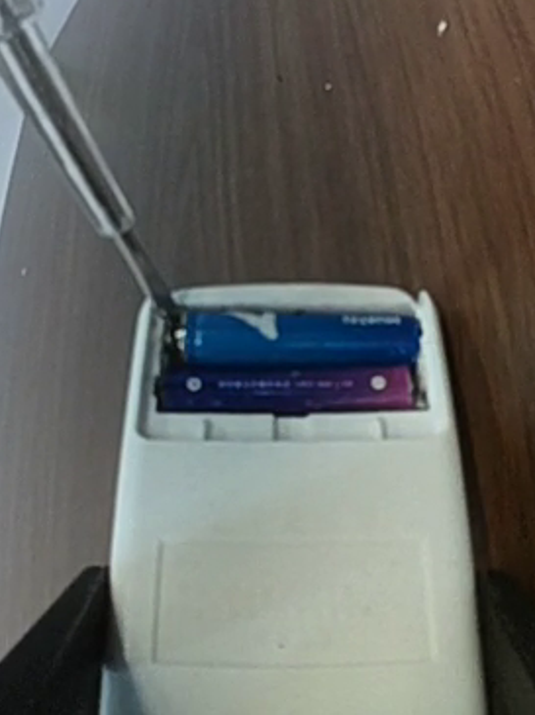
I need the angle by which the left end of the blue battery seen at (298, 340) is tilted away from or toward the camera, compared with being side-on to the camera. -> toward by 6 degrees
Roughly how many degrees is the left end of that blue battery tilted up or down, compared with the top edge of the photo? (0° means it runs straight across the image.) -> 0 degrees
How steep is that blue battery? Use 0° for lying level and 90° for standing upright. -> 58 degrees
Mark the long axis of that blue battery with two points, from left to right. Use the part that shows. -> (177, 339) and (420, 339)
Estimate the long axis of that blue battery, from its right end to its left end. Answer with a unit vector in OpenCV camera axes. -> [-1.00, 0.00, -0.05]
